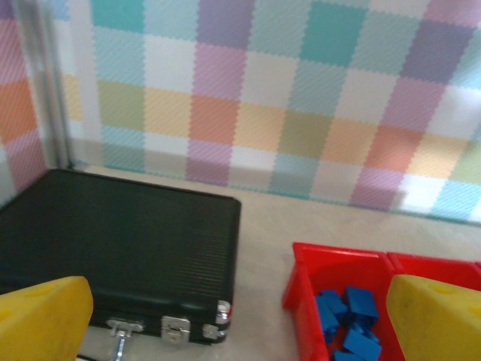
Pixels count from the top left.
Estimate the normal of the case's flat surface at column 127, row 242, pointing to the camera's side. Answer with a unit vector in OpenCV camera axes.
[0.17, -0.85, -0.50]
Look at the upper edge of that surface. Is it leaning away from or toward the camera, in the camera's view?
away
